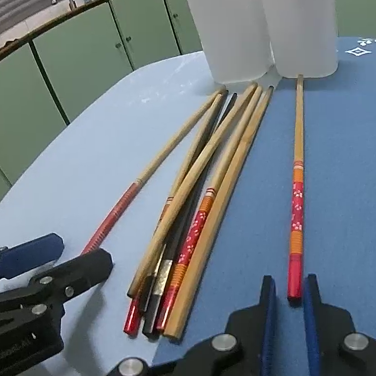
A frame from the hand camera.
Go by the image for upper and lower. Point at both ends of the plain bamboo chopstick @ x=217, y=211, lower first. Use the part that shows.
x=171, y=339 and x=271, y=87

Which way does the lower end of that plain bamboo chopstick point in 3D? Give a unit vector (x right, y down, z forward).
[-0.36, 0.68, -0.64]

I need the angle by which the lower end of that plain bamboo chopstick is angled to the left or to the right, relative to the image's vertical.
22° left

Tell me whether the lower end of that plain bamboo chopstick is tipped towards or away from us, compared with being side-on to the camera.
Towards

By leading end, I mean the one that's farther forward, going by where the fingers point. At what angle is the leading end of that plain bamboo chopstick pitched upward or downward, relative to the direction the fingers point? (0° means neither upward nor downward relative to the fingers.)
33° up

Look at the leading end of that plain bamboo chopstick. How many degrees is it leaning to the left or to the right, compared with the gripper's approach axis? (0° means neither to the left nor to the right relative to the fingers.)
10° right

